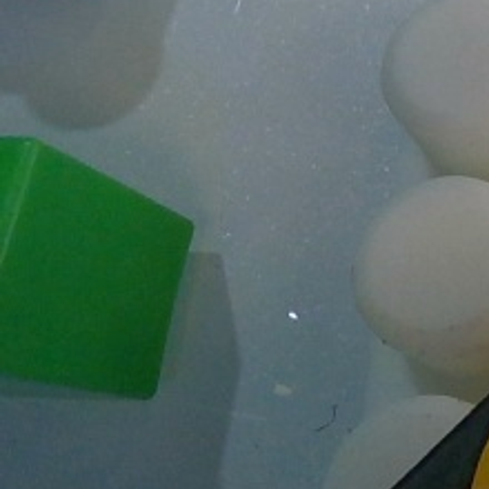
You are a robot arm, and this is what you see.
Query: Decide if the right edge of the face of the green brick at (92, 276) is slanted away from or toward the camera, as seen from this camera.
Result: away
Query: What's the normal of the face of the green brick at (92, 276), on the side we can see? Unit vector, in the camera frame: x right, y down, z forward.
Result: (0.89, 0.06, -0.45)
